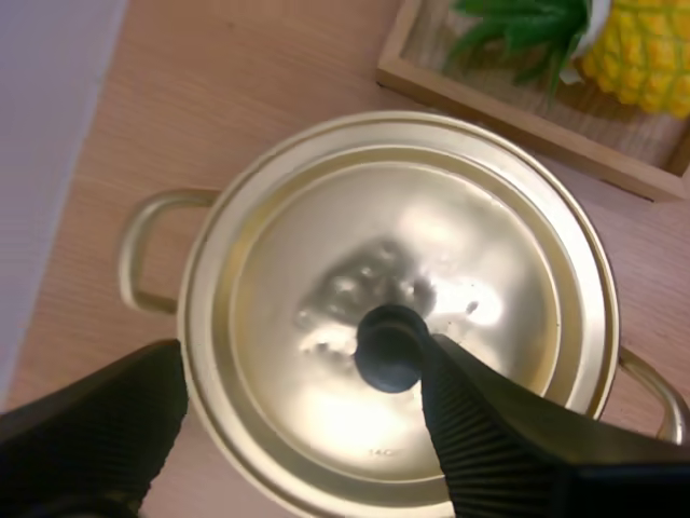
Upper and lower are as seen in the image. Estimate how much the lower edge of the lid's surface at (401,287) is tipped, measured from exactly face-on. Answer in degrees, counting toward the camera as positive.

-11

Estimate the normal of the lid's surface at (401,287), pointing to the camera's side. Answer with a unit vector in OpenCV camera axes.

x=-0.10, y=0.12, z=-0.99

